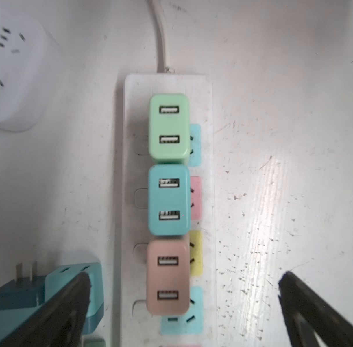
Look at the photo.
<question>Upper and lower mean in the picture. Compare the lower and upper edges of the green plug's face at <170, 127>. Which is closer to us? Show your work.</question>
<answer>Normal (right, down, forward): x=0.00, y=-0.10, z=-1.00
Result: lower</answer>
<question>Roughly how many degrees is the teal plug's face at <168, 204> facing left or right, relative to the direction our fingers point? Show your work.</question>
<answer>Normal (right, down, forward): x=0.02, y=-0.09, z=-1.00
Fingers: x=0.02, y=-0.47, z=0.88
Result: 4 degrees right</answer>
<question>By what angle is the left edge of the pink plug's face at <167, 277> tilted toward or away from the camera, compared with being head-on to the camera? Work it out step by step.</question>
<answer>Normal (right, down, forward): x=-0.03, y=-0.05, z=-1.00
Result: 4 degrees away</answer>
